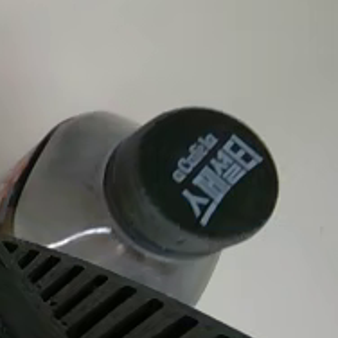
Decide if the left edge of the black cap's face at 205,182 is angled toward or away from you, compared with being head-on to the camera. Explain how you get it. Normal (right, down, forward): (0.48, -0.32, -0.82)
Result: Toward me
